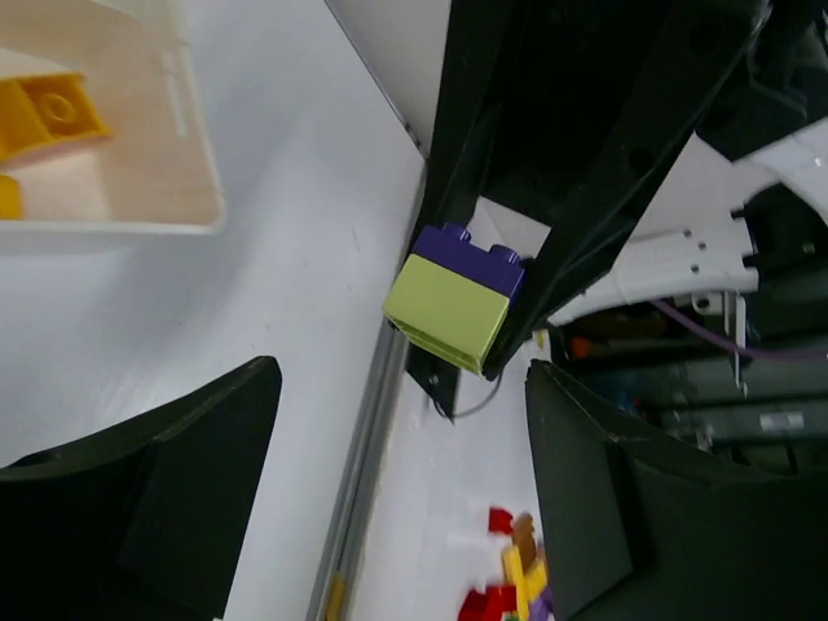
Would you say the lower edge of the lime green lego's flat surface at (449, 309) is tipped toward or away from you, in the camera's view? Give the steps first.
Normal (right, down, forward): [-0.12, -0.21, -0.97]
Result: Toward me.
